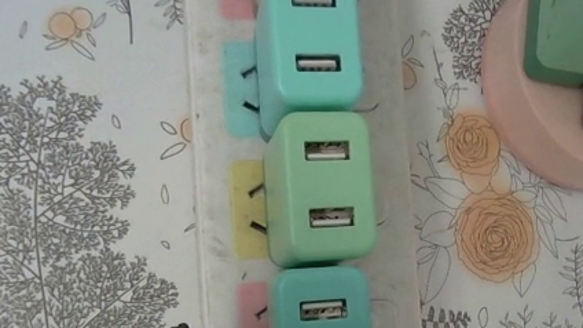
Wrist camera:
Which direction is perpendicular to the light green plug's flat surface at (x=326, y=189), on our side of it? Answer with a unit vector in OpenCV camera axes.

(0.12, -0.23, -0.97)

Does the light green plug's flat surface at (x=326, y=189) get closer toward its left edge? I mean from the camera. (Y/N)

Y

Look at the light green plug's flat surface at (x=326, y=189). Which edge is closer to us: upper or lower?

The lower edge.

